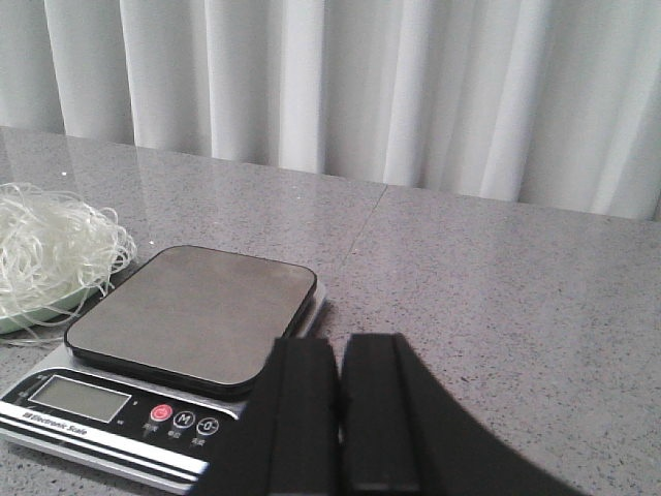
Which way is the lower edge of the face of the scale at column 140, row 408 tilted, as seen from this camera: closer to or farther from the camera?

Closer to the camera

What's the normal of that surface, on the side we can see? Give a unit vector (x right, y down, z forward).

x=0.02, y=-0.82, z=-0.57

